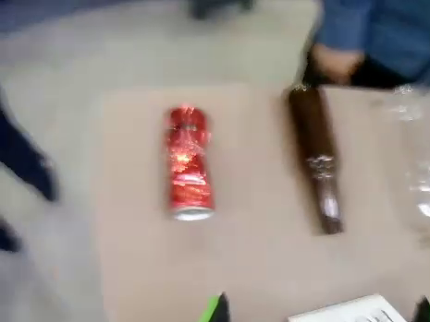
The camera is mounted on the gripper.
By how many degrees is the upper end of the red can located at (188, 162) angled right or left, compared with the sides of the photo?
left by 3°

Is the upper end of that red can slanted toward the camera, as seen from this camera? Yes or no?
no

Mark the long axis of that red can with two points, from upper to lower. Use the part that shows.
(185, 104) and (192, 220)

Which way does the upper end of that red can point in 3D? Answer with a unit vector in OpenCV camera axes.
(-0.09, -0.93, 0.36)

